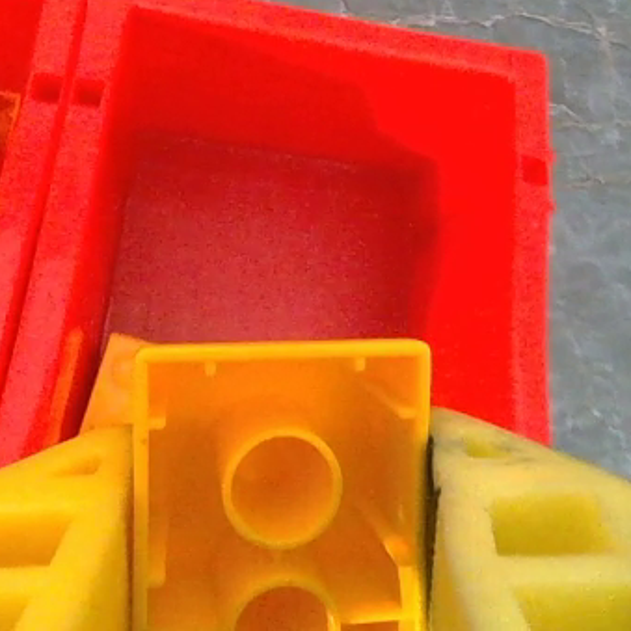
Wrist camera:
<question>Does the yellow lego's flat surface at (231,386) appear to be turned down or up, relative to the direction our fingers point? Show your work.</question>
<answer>Normal (right, down, forward): (0.16, 0.18, -0.97)
Fingers: (-0.03, -0.59, 0.81)
Result: up</answer>
